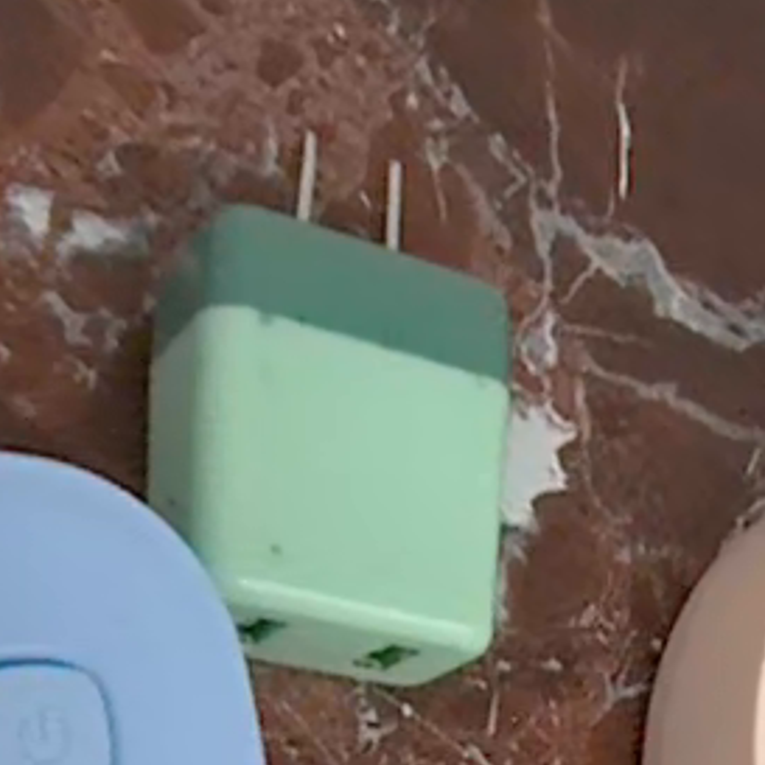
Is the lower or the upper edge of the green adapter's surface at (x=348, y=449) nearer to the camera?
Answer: lower
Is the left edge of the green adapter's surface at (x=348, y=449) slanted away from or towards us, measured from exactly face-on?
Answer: towards
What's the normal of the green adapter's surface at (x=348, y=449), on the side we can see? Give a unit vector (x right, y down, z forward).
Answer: (0.42, -0.30, -0.86)
